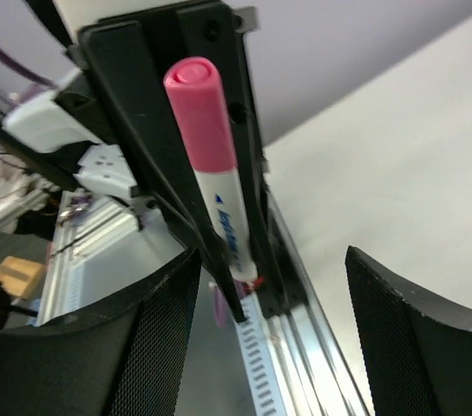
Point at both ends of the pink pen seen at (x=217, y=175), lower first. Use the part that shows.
(x=248, y=282) and (x=185, y=58)
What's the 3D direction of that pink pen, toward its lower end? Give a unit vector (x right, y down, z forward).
(0.16, 0.62, 0.77)
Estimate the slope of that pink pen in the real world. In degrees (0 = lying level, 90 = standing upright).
67°.
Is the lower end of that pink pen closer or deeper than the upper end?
Deeper.
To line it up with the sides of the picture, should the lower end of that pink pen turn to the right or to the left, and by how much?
Turn it 16° to the left.
